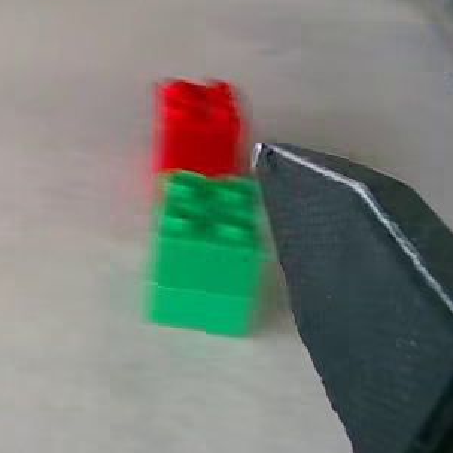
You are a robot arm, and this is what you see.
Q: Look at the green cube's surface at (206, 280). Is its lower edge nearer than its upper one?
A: No
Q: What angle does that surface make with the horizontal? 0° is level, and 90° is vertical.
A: 81°
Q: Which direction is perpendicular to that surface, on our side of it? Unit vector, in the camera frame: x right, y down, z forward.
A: [0.03, 0.55, -0.83]
